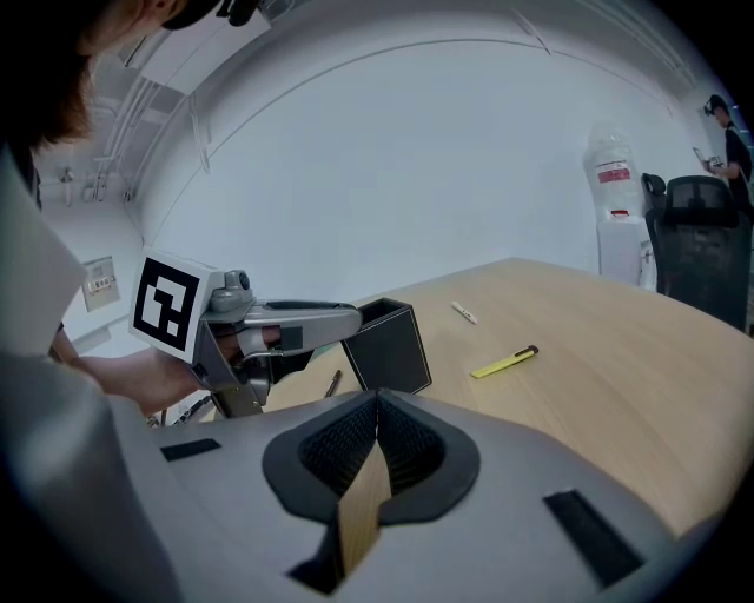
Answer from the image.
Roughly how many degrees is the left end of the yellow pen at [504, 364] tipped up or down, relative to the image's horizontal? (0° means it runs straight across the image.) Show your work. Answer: Ends: left [471, 377]; right [537, 348]
Result: Down by 24°
